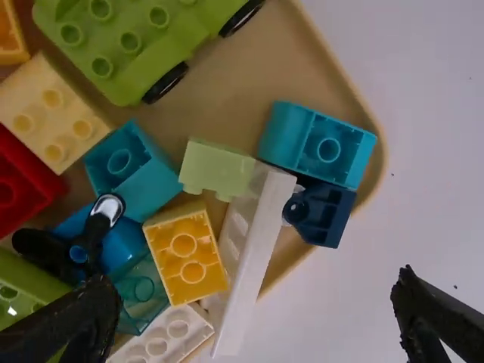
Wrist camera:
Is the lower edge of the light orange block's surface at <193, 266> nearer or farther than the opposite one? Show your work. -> Normal (right, down, forward): x=0.11, y=0.15, z=-0.98
Result: Farther.
